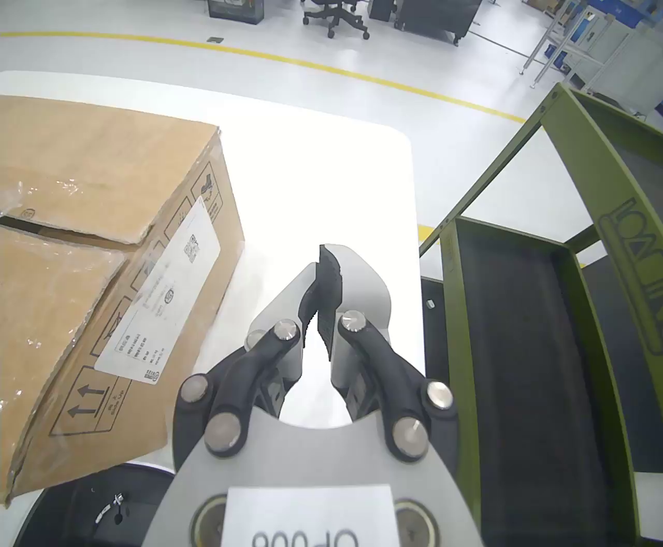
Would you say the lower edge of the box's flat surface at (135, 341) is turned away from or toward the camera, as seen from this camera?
away
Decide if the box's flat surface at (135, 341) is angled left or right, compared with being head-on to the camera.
right
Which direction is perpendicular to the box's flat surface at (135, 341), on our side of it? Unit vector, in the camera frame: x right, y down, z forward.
[0.97, 0.22, 0.05]
